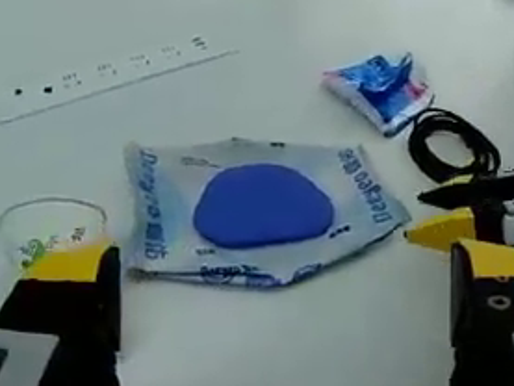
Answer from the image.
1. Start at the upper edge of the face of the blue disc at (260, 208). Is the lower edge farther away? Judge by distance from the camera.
no
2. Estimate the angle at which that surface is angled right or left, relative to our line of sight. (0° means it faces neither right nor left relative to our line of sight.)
right by 14°
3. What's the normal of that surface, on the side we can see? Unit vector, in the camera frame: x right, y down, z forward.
(0.20, -0.58, -0.79)
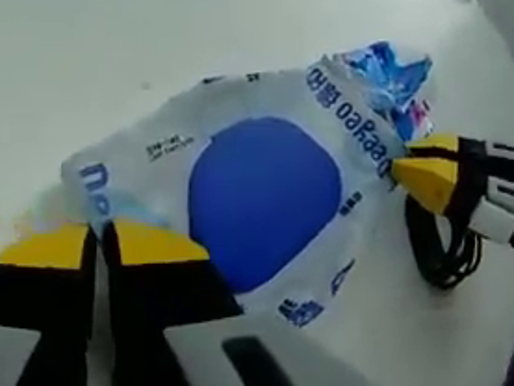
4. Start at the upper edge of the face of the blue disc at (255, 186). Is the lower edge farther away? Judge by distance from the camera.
no
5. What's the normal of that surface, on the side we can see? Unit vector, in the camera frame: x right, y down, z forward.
(0.65, -0.28, -0.70)
